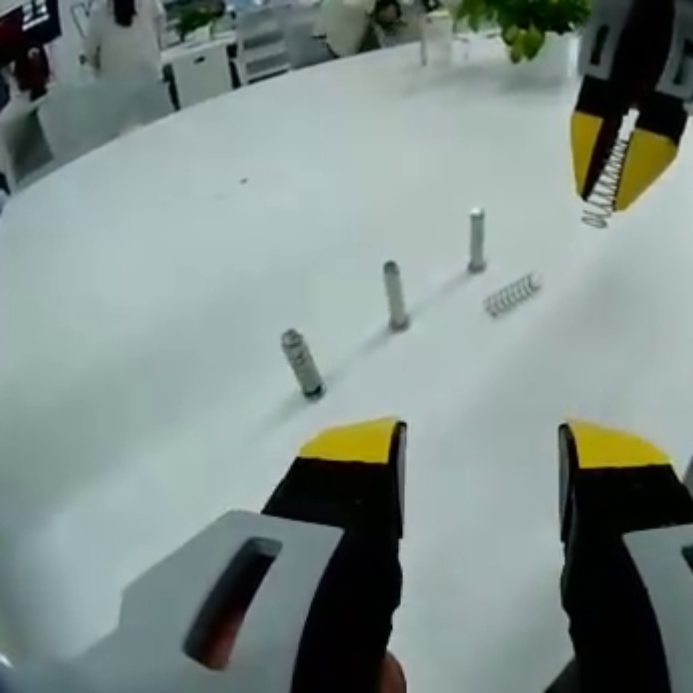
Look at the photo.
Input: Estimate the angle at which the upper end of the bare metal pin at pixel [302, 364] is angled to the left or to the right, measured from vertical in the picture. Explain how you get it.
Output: Ends: upper [287, 330]; lower [319, 397]
Result: To the left by 25 degrees
